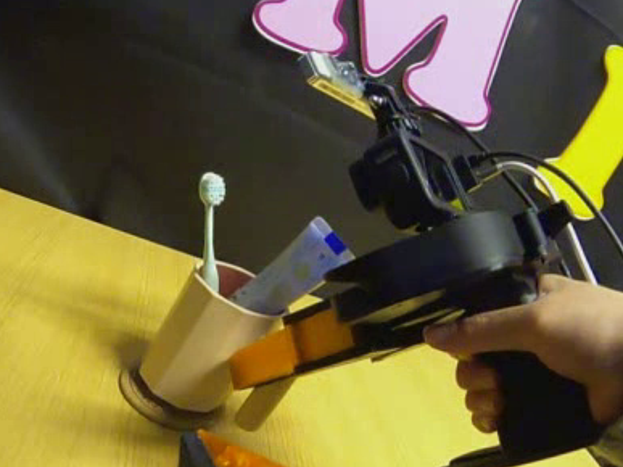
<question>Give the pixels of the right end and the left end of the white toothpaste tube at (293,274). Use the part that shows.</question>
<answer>(339,233) and (246,314)</answer>
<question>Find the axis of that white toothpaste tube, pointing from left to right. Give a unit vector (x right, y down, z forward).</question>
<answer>(0.69, -0.70, -0.18)</answer>
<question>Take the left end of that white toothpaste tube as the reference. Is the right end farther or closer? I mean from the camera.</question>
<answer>closer</answer>
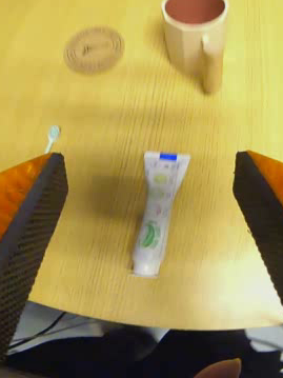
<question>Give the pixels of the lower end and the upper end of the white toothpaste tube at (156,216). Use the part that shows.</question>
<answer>(143,277) and (168,152)</answer>
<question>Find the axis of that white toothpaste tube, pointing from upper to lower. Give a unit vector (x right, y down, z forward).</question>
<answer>(-0.17, 0.95, -0.25)</answer>
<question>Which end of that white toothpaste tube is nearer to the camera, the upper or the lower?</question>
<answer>the lower end</answer>
